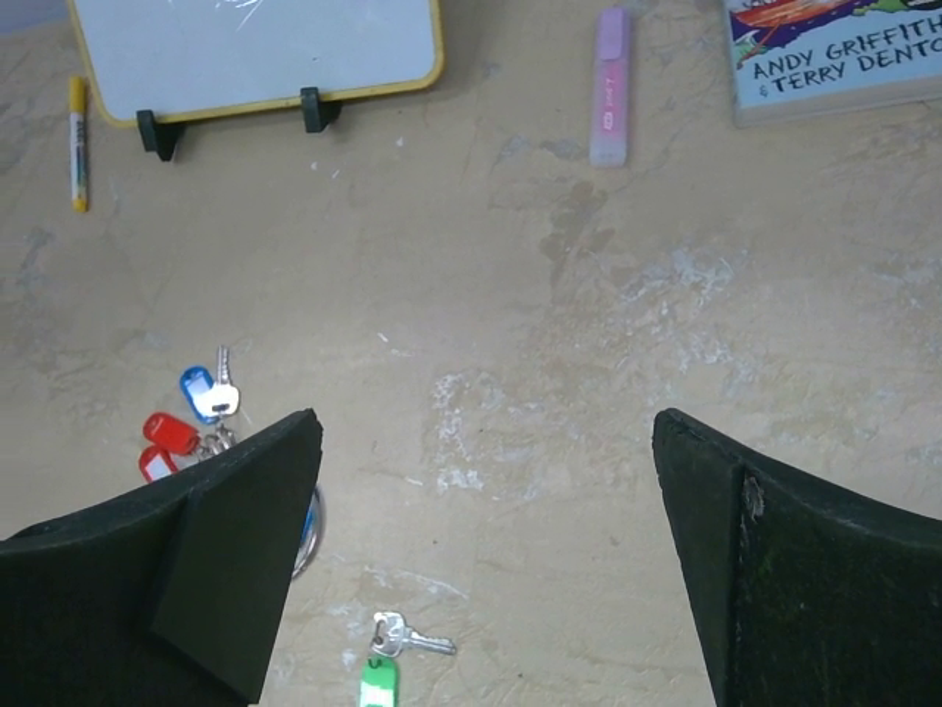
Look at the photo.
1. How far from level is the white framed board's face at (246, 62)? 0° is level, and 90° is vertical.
34°.
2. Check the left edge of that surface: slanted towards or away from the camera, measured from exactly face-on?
Away from the camera.
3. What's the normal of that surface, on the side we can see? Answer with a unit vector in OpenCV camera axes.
x=-0.24, y=0.34, z=-0.91
